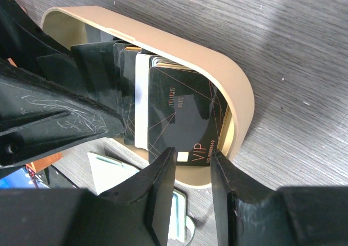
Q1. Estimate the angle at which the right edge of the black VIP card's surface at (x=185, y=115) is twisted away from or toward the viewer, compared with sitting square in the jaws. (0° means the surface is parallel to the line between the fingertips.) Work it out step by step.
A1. Normal (right, down, forward): (-0.19, 0.52, -0.84)
Line between the fingertips: (1.00, 0.00, -0.10)
Result: 6 deg toward the viewer

